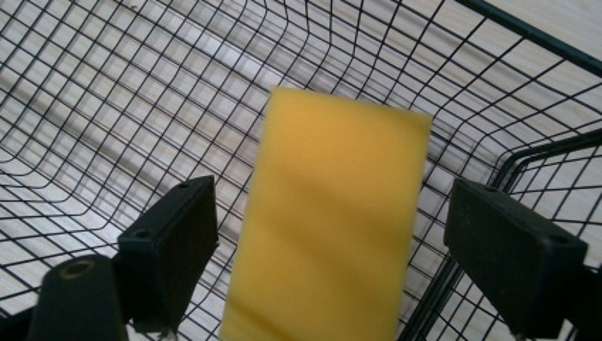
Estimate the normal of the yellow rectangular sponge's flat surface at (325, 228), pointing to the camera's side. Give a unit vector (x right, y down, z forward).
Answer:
x=-0.04, y=-0.11, z=-0.99
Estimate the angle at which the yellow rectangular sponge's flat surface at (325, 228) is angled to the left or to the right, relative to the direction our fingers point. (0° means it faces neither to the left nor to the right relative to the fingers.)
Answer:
3° left
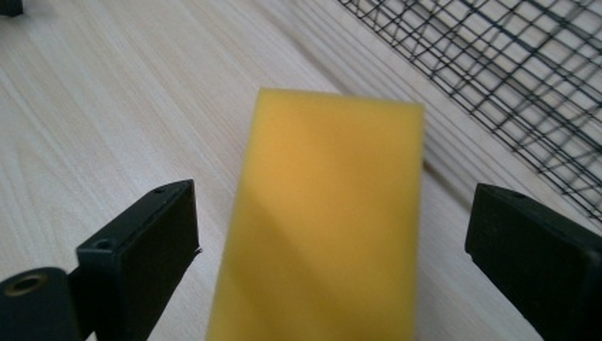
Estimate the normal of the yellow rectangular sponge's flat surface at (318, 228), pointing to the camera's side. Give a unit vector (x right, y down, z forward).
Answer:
x=-0.08, y=-0.27, z=-0.96
